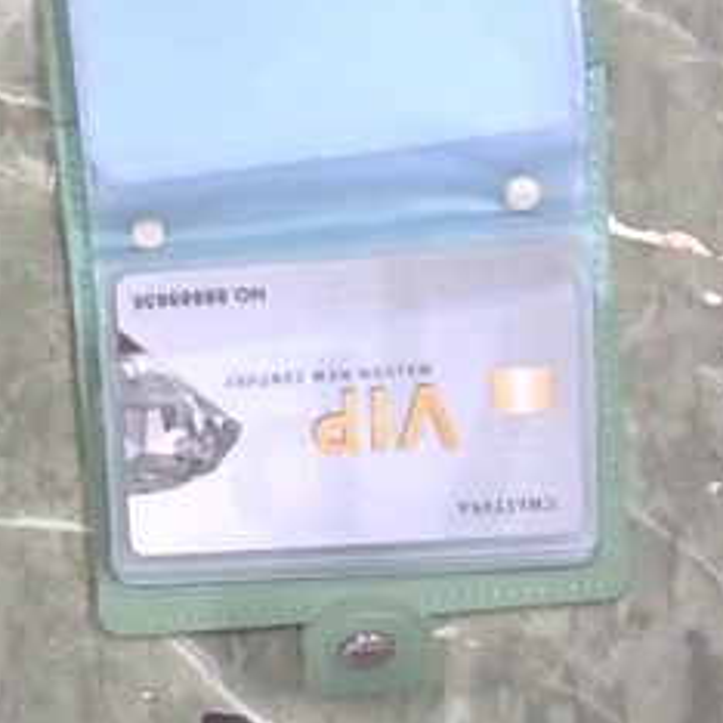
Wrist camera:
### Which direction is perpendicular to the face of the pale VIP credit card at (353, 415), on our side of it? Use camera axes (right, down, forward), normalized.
[0.10, -0.07, -0.99]

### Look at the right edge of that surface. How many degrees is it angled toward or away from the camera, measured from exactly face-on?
away by 6°

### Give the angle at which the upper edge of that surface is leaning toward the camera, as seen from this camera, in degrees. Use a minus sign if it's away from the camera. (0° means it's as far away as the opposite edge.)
-2

